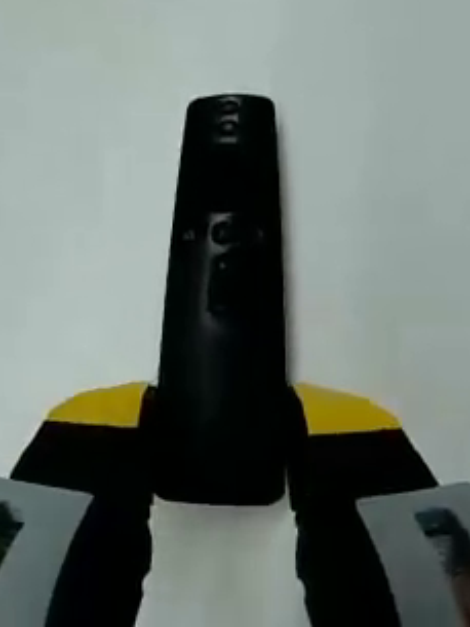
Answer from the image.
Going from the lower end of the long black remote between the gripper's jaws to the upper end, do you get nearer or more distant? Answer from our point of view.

More distant.

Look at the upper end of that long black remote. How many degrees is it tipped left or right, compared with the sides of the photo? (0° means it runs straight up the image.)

Right by 1 degree.

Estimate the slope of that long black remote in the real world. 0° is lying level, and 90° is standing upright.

5 degrees.

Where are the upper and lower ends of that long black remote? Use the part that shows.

x=229, y=95 and x=222, y=504

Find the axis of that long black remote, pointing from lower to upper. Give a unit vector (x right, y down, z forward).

x=0.01, y=-0.97, z=0.23

